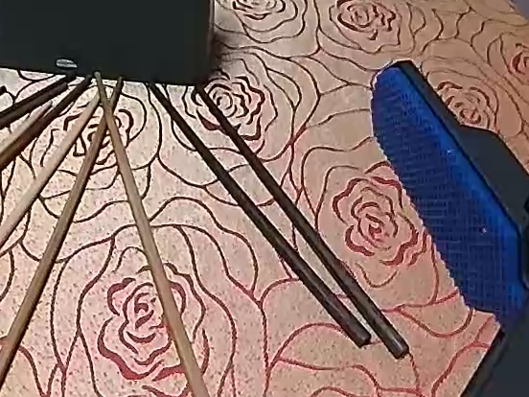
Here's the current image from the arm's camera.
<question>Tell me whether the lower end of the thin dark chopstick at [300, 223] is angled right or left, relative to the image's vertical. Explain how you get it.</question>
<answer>Ends: lower [406, 355]; upper [196, 86]
Result: right</answer>
